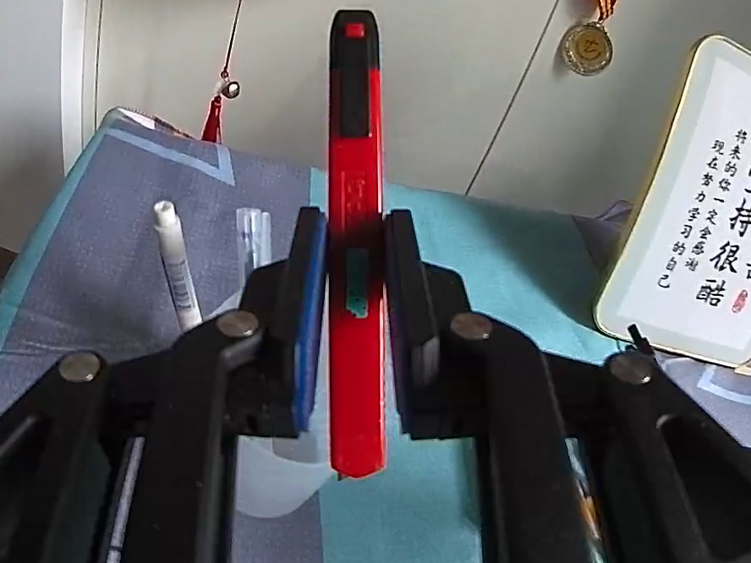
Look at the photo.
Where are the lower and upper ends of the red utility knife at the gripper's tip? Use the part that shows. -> x=360, y=477 and x=354, y=10
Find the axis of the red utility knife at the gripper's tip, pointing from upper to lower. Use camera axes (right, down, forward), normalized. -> (0.02, 0.99, -0.11)
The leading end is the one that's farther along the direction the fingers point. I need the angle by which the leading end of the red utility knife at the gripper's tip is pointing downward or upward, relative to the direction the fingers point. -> 48° up
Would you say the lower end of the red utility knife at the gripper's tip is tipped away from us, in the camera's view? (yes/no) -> no
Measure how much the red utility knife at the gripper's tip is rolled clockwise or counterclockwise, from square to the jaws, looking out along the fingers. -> 1° CCW
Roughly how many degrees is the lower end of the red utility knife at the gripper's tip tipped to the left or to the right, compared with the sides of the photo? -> 1° right
